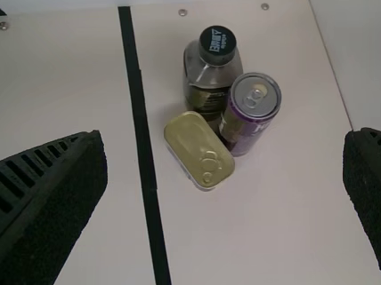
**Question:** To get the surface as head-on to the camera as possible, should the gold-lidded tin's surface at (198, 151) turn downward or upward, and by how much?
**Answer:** Turn it 13 degrees downward.

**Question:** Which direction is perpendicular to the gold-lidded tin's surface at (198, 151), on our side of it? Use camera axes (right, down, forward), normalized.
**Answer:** [0.02, -0.25, -0.97]

